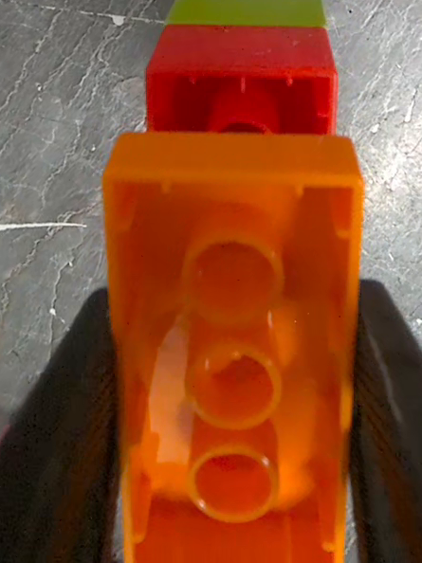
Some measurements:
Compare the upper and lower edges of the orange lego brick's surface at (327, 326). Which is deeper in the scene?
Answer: The lower edge
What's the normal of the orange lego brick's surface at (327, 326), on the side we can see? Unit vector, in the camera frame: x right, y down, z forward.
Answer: [-0.08, 0.52, -0.85]
